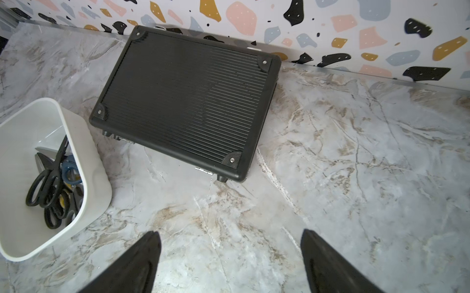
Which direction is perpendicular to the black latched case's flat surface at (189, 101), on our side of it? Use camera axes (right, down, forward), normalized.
(-0.11, -0.22, -0.97)
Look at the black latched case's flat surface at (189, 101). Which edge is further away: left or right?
The left edge.
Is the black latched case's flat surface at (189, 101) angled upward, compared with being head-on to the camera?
Yes.
